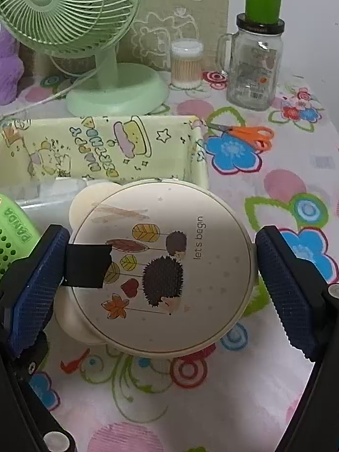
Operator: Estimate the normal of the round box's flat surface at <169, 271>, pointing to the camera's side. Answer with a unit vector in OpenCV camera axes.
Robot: x=0.00, y=-0.36, z=-0.93
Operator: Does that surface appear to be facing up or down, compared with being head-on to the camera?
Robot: up
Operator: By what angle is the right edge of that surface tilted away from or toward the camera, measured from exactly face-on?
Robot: 0 deg
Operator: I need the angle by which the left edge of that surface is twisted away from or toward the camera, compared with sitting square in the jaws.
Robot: away by 1 deg
